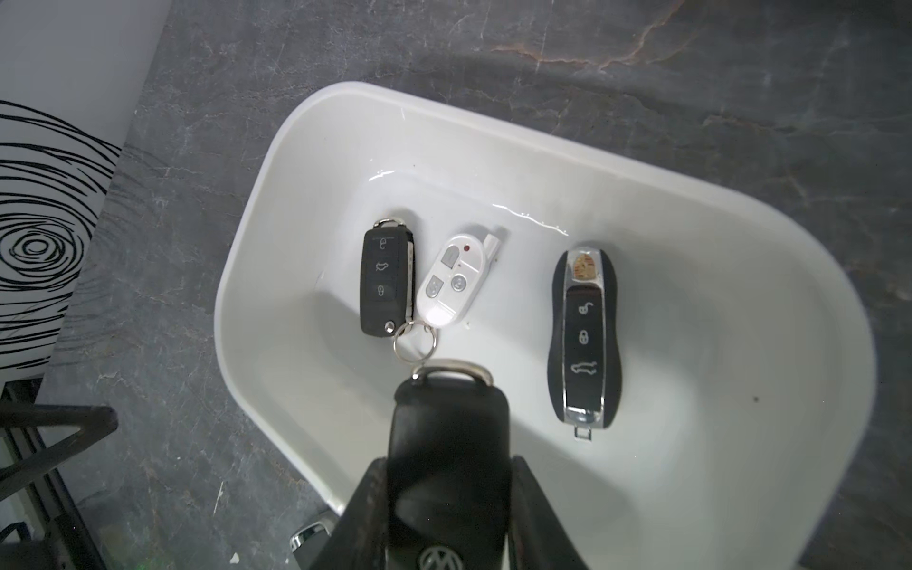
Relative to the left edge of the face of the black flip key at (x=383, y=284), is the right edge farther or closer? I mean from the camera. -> Closer
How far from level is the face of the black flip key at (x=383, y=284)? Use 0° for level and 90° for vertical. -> 1°
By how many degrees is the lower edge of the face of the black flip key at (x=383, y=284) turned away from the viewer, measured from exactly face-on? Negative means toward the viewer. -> -5
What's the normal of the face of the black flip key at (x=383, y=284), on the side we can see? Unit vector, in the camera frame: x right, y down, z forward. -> [-0.34, -0.07, -0.94]
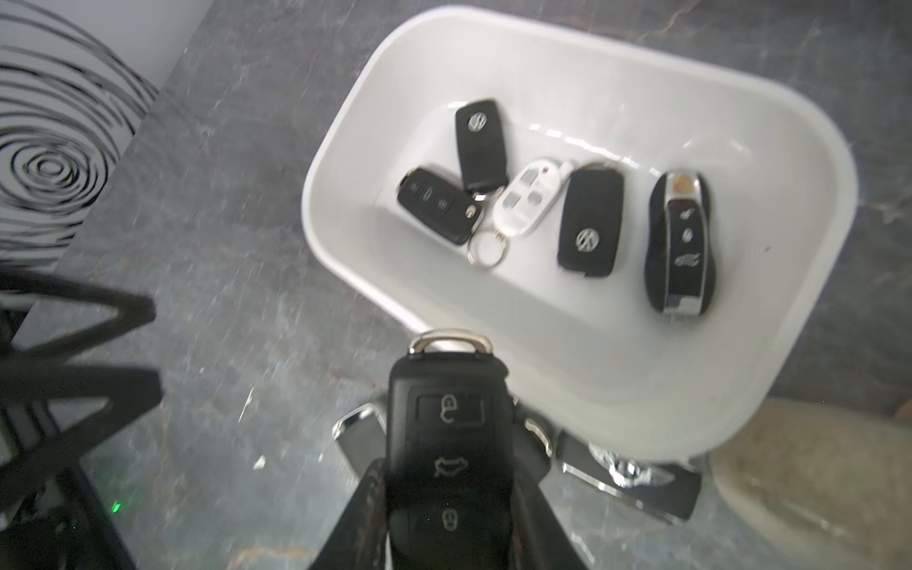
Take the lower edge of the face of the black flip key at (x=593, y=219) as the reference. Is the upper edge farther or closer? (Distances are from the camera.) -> Farther
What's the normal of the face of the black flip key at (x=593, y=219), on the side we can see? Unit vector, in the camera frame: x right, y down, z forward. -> [-0.25, -0.18, -0.95]
